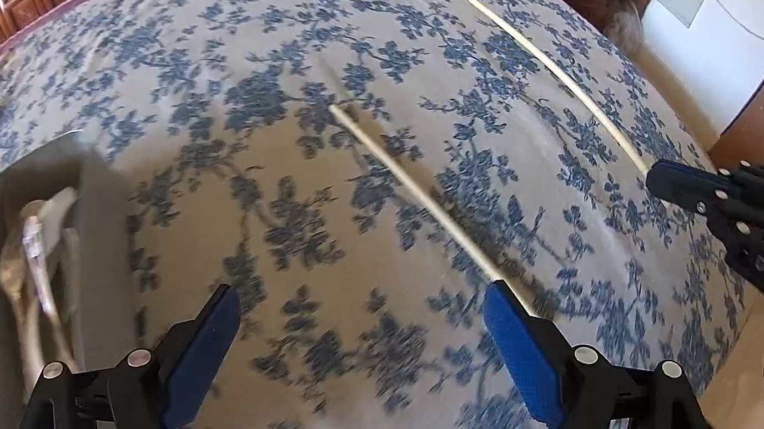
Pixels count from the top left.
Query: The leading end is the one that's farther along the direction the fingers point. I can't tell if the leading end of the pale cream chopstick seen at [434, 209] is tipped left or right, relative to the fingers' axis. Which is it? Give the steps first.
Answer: Ends: upper [330, 105]; lower [534, 315]
Axis, lower to upper (right, down, forward): x=-0.64, y=-0.71, z=0.30
Fingers: x=-0.06, y=-0.32, z=0.95
Result: left
